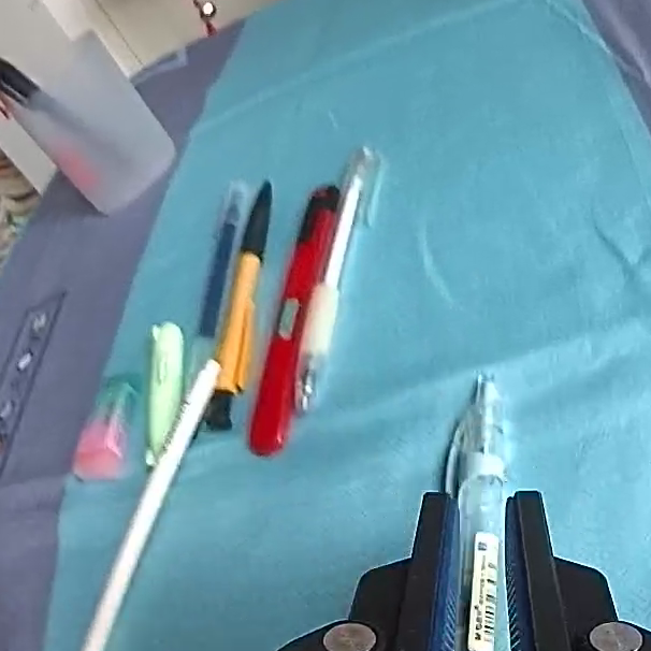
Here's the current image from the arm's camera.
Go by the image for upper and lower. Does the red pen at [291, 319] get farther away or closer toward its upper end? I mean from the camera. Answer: Farther away
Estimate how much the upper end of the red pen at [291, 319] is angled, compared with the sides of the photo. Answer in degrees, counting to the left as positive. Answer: -13
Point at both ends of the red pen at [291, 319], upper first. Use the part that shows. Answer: [326, 184] and [263, 455]
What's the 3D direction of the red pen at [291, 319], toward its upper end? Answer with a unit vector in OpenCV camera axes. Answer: x=0.16, y=-0.82, z=0.55
